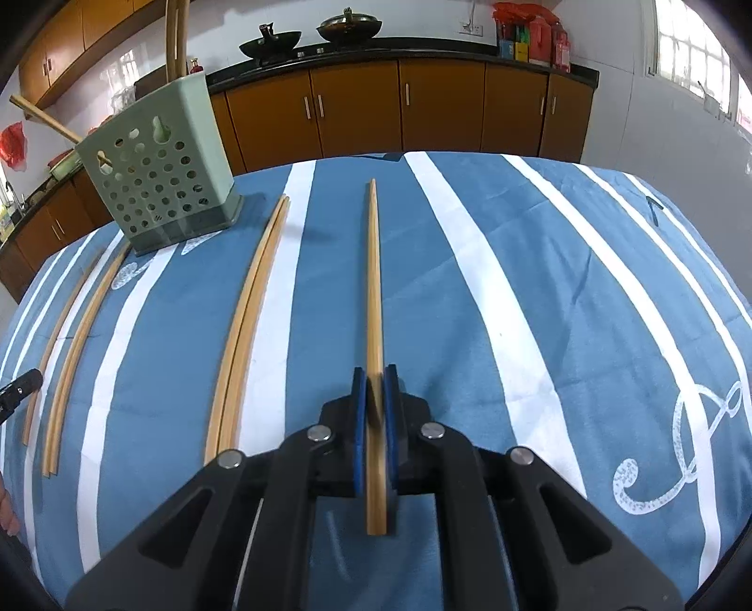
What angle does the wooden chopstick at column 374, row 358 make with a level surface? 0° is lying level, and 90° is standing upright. 1 degree.
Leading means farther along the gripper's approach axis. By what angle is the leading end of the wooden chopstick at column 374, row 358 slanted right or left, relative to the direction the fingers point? 1 degree left.
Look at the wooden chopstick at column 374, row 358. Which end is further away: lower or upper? Upper.
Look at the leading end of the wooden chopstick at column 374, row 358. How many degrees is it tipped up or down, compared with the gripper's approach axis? 37 degrees up.
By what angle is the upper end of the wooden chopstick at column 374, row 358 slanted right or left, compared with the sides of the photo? 1 degree left.
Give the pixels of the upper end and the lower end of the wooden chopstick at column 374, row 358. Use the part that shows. column 373, row 179 and column 376, row 535
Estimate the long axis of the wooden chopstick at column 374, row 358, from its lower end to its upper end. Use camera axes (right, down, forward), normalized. (-0.01, -0.78, 0.63)
